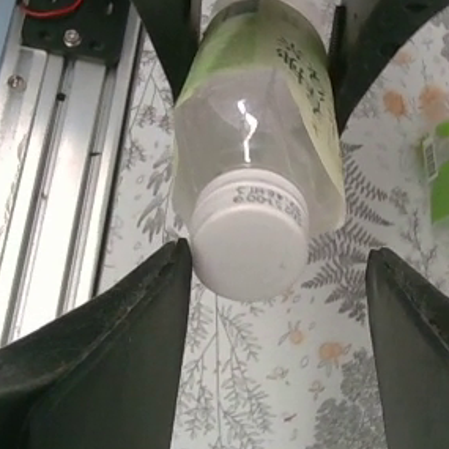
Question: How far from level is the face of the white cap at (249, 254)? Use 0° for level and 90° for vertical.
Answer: 44°

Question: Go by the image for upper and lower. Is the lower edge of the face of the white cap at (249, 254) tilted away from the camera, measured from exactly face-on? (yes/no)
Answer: yes

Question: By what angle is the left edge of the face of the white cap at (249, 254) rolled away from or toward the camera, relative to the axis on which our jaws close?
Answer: 4° toward the camera

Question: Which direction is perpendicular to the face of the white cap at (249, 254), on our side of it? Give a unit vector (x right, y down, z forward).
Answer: x=-0.02, y=0.48, z=-0.88

